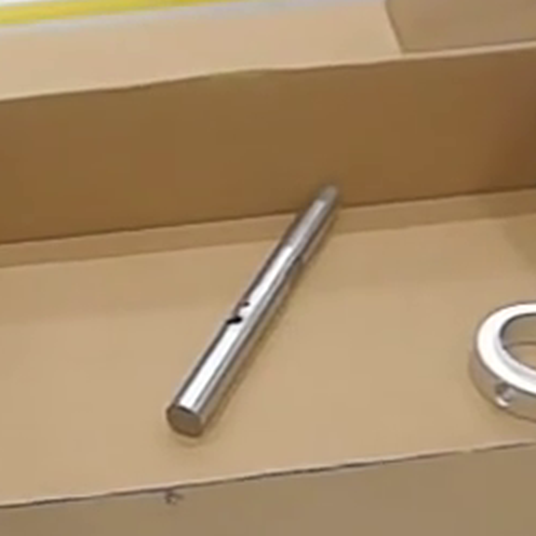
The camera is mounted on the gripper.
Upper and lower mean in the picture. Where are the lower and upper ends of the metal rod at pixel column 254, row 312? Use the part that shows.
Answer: column 177, row 432 and column 335, row 186
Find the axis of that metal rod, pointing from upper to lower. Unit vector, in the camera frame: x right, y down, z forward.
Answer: [-0.34, 0.53, -0.77]
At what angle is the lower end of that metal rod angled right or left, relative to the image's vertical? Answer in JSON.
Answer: {"direction": "left", "degrees": 33}
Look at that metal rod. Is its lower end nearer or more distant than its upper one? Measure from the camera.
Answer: Nearer
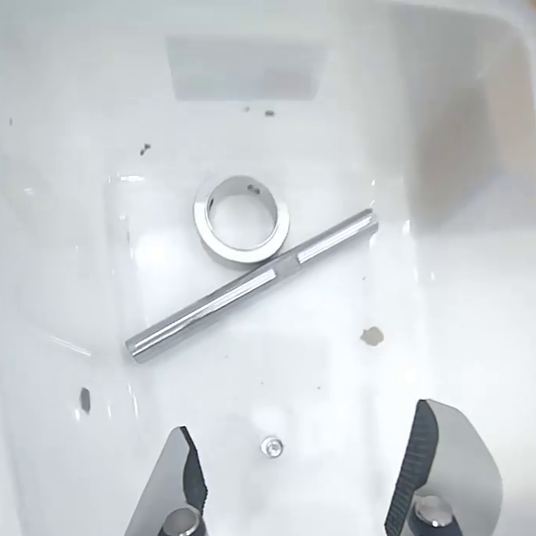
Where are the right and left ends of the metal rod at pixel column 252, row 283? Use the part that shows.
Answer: column 375, row 215 and column 130, row 354
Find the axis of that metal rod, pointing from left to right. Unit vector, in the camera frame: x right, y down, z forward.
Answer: [0.86, -0.48, 0.20]
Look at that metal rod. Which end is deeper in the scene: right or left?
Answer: The right end
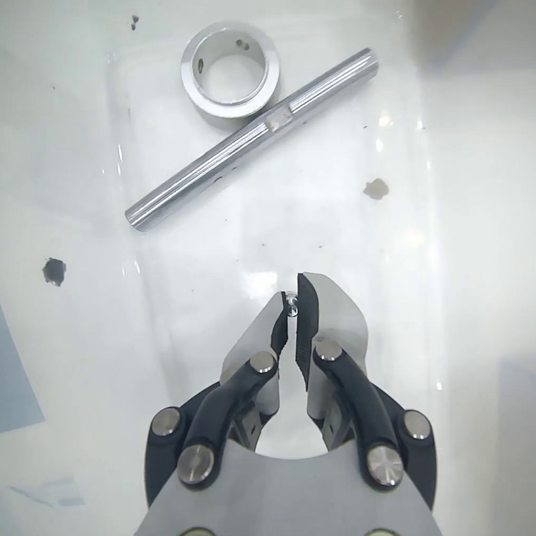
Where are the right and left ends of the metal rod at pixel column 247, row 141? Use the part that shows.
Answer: column 375, row 54 and column 132, row 226
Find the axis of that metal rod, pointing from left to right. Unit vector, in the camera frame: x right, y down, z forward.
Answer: [0.81, -0.58, -0.13]
